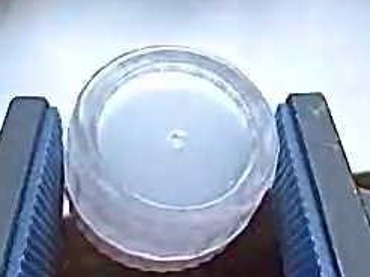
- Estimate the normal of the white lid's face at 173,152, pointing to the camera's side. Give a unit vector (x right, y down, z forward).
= x=0.14, y=-0.37, z=-0.92
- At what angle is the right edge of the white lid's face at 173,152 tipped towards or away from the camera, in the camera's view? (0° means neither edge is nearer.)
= 8° away.
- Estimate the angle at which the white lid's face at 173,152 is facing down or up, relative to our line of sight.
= 21° up.
